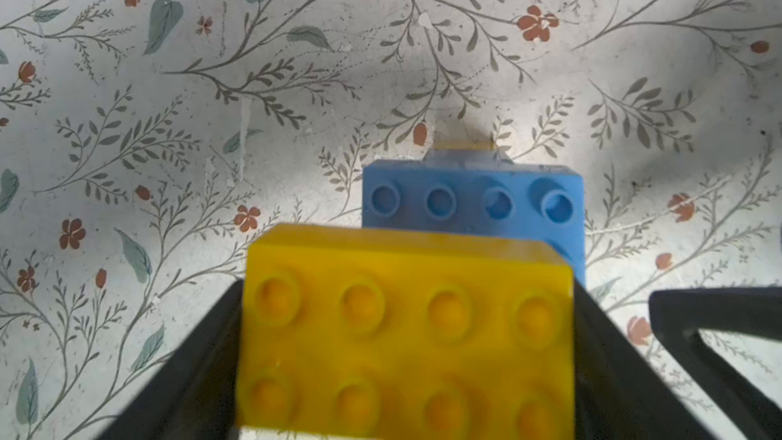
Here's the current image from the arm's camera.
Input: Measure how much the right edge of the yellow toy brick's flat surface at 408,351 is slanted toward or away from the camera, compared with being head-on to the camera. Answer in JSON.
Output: {"direction": "toward", "degrees": 3}
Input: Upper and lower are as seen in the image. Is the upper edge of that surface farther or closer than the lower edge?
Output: closer
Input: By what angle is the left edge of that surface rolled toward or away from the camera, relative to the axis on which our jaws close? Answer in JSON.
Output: {"direction": "away", "degrees": 3}
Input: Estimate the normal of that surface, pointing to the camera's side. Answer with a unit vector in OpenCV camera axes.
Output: [-0.08, 0.21, -0.97]
